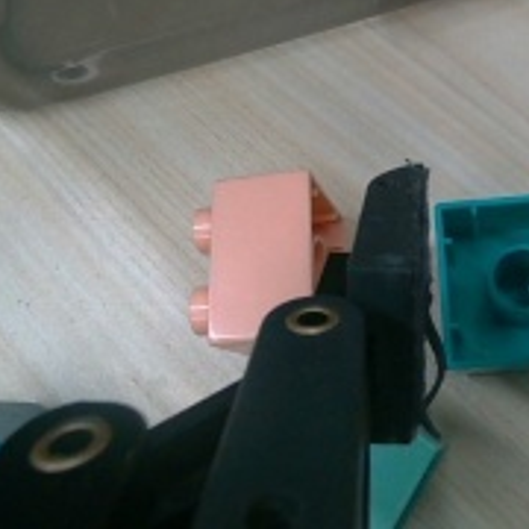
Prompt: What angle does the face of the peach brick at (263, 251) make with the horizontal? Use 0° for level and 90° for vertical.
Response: 1 degree

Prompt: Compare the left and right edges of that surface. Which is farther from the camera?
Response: left

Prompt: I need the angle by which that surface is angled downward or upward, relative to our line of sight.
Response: 14 degrees up

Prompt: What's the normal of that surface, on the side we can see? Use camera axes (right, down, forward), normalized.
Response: (-0.34, -0.21, -0.92)

